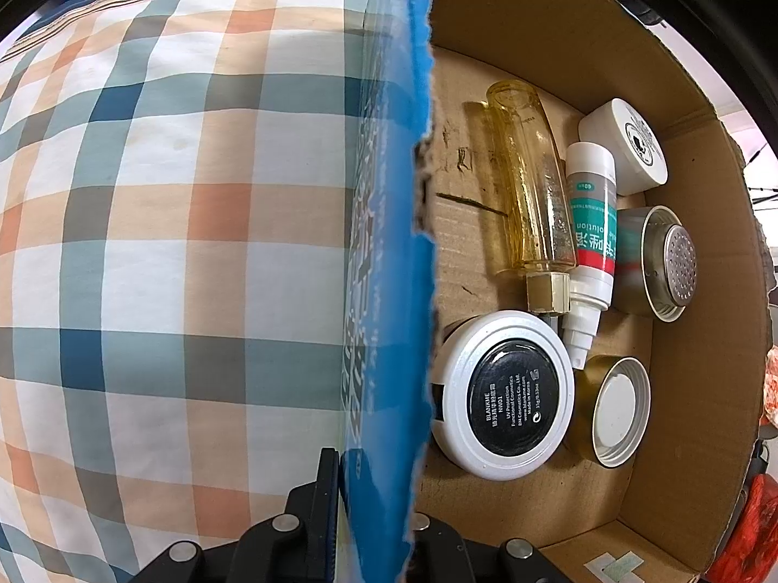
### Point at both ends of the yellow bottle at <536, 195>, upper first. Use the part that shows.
<506, 80> and <548, 314>

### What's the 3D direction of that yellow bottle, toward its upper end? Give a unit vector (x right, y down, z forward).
[-0.03, -0.99, 0.11]

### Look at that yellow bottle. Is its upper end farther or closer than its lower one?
Farther

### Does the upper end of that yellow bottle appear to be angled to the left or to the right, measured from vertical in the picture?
Left

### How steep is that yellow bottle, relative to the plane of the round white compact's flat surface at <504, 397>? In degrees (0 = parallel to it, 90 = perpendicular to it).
5°

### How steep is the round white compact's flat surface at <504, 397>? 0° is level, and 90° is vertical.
6°

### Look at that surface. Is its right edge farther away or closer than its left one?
Farther away

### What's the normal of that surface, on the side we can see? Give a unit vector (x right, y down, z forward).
[0.25, -0.20, -0.95]

